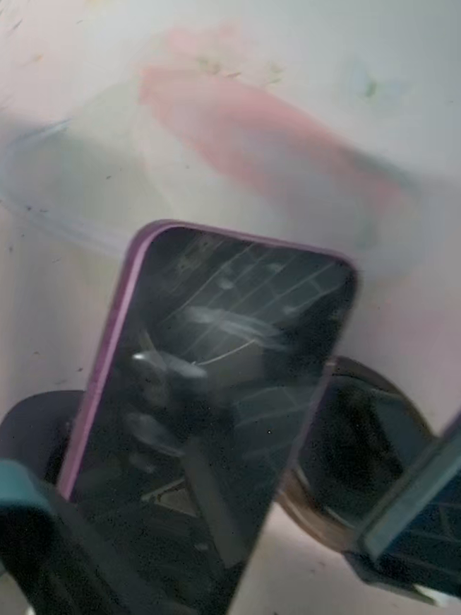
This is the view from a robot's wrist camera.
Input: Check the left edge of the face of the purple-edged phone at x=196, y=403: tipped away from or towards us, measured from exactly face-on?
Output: towards
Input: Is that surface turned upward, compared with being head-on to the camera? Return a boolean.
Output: false
